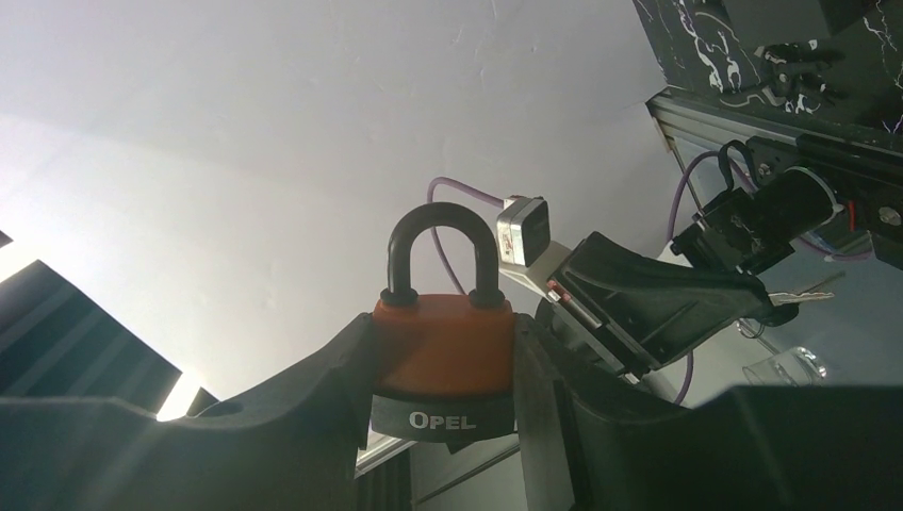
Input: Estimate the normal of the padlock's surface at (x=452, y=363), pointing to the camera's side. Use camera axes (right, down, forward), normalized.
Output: x=-0.03, y=0.02, z=-1.00
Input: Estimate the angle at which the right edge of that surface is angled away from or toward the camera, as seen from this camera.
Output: 1 deg toward the camera
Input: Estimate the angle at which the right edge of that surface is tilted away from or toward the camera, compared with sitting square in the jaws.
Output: 2 deg toward the camera
